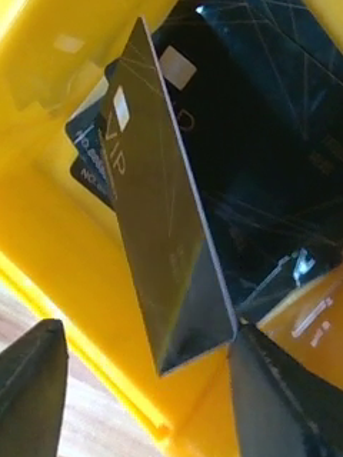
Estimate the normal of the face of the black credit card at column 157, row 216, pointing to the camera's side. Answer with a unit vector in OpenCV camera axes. (-0.85, -0.02, -0.52)
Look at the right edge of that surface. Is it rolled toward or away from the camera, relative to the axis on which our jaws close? toward the camera
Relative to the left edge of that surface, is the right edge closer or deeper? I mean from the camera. closer
